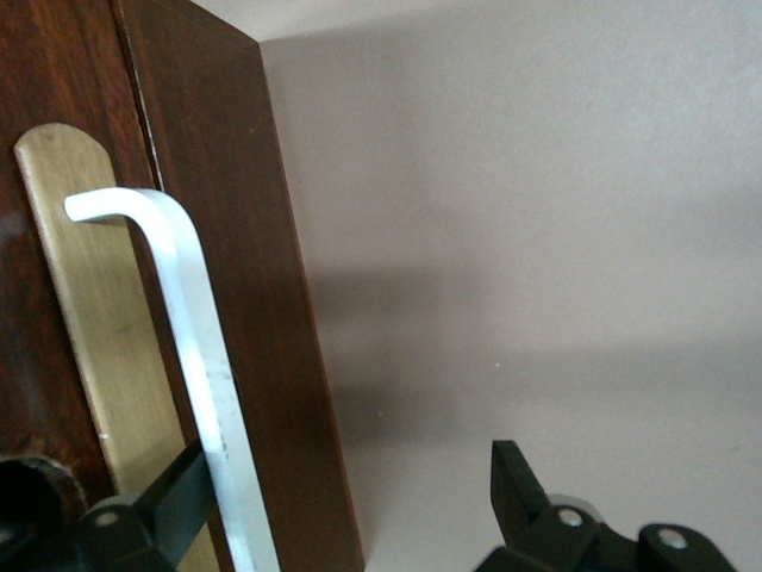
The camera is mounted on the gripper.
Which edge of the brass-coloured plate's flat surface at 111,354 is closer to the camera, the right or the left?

the left edge

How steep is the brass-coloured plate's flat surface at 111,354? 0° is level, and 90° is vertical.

87°

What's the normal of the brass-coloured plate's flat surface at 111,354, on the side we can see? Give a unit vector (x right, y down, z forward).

[0.92, -0.16, -0.36]

